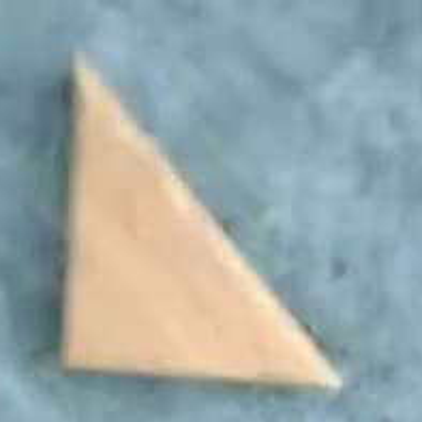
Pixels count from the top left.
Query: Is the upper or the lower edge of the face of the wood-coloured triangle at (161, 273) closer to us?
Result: The upper edge
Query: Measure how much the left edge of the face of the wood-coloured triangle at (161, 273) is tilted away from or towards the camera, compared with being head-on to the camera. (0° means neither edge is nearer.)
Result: 0 degrees
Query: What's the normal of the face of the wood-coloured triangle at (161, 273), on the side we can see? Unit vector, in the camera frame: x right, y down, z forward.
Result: [0.05, 0.21, -0.98]
